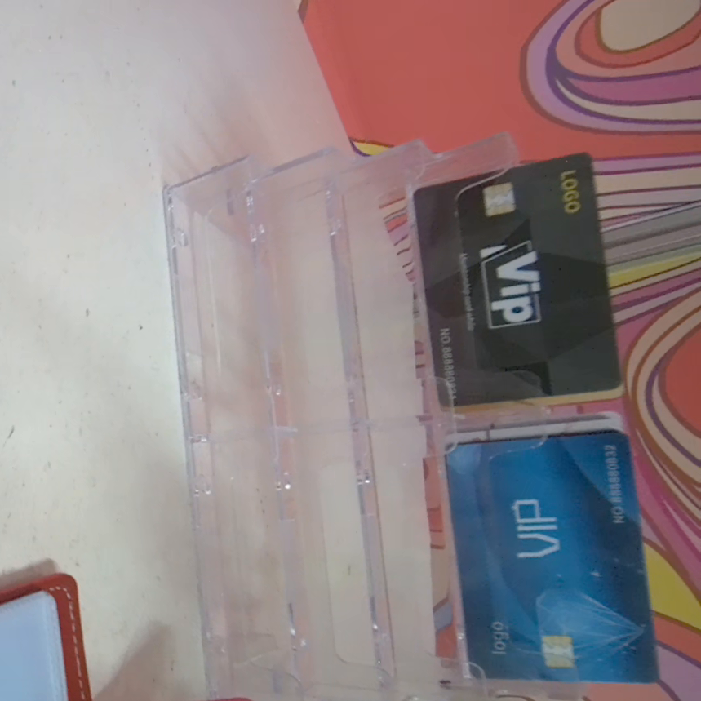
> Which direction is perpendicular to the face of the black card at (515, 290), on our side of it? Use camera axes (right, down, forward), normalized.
[0.24, -0.24, -0.94]
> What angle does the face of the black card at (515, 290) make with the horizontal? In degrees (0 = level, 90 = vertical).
64 deg
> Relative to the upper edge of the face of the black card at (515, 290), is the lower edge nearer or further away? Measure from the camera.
Nearer
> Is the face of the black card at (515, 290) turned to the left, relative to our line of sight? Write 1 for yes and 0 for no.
0
